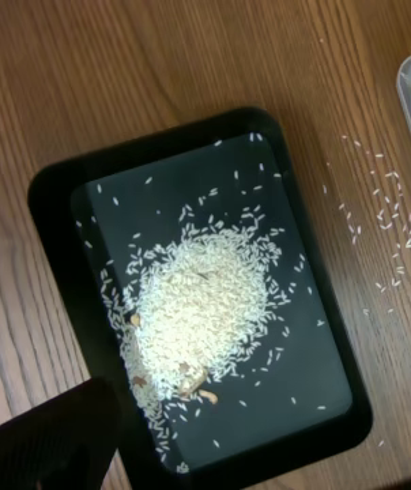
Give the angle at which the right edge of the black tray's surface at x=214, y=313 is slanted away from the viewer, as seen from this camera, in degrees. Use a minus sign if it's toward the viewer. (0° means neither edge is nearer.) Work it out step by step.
Normal (right, down, forward): [-0.17, 0.02, -0.99]
Result: -9

